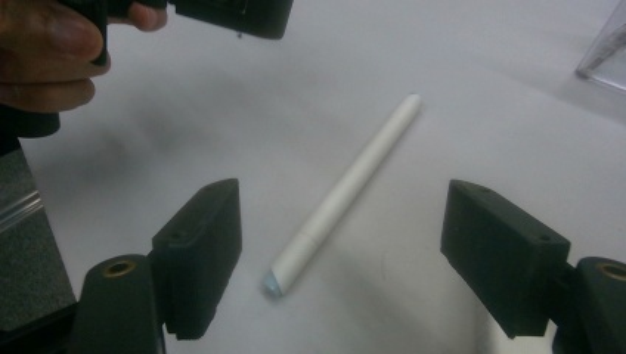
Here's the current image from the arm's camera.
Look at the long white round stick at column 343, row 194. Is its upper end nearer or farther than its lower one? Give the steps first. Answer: Ends: upper column 418, row 95; lower column 268, row 292
Axis, lower to upper (right, down, forward): [0.58, -0.69, 0.44]
Result: Farther.
